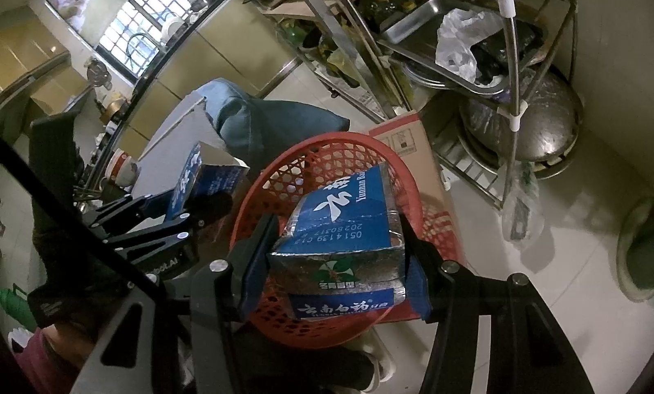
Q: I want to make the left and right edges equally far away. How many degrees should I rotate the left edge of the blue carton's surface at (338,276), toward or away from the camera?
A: turn it toward the camera by 5 deg
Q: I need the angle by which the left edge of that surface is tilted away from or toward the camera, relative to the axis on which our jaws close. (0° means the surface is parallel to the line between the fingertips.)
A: away from the camera by 6 deg
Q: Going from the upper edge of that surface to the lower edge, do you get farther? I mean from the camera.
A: yes
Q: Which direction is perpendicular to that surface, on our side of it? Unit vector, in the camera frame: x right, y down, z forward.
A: [-0.11, 0.41, -0.90]
